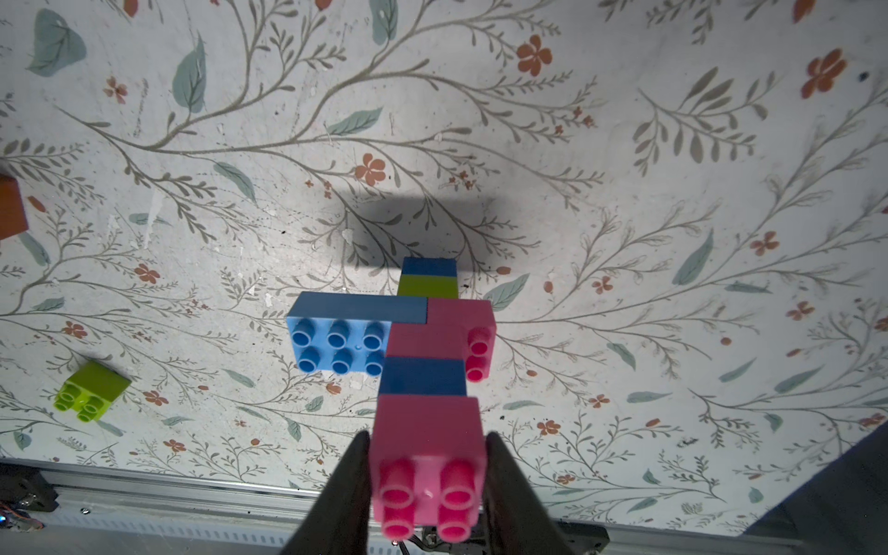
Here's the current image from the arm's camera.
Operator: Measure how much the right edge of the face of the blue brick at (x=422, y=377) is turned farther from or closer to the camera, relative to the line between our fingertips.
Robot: farther by 2 degrees
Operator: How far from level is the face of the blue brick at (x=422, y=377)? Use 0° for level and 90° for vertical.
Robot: 87 degrees
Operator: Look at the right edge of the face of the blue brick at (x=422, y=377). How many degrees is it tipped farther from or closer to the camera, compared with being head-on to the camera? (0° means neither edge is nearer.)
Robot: farther by 1 degree
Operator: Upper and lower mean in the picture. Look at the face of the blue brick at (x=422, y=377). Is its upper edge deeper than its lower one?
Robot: yes
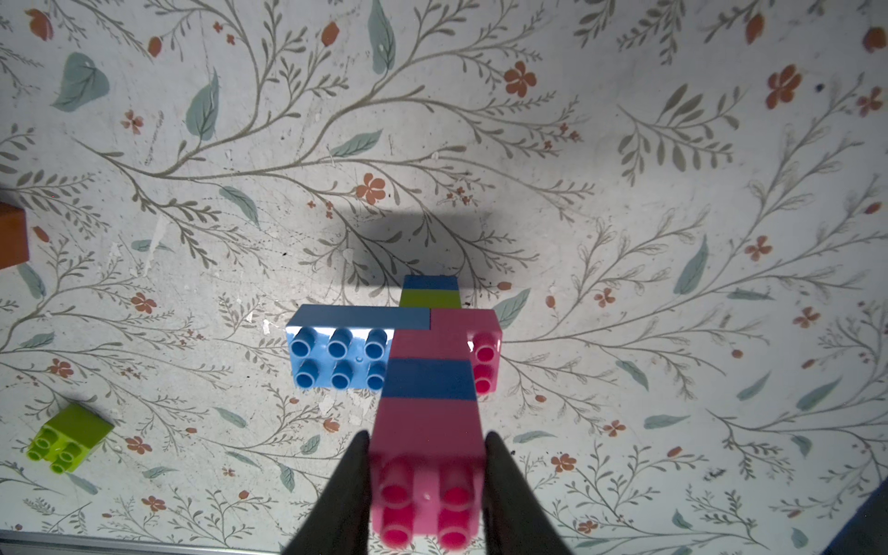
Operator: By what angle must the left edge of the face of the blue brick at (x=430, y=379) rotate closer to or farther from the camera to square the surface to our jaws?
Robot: turn it farther from the camera by 2 degrees
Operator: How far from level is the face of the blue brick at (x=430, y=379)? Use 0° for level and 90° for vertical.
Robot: 90 degrees
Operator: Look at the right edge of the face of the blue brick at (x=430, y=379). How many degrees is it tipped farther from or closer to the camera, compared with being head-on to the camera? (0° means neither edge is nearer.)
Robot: farther by 4 degrees
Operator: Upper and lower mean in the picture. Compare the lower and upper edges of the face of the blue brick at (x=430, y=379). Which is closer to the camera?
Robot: lower
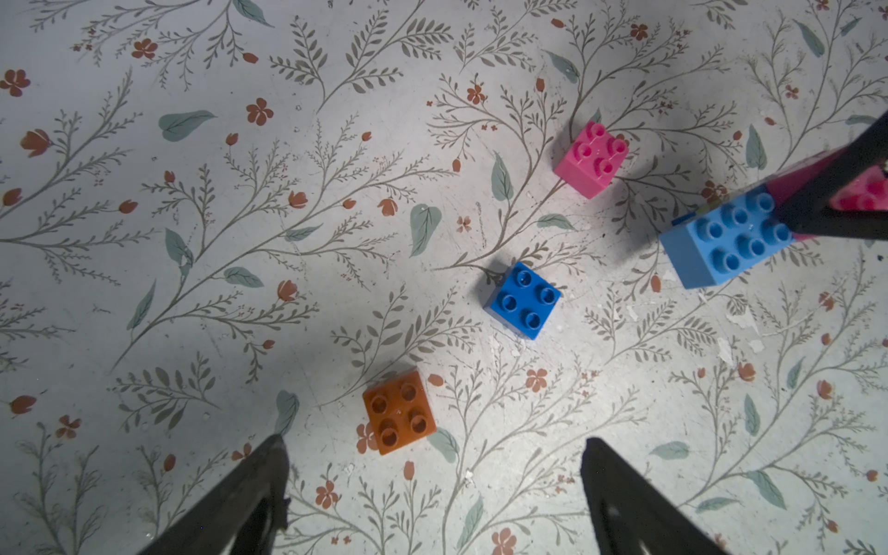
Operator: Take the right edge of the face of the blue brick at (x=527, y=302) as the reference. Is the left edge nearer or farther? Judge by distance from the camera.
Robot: nearer
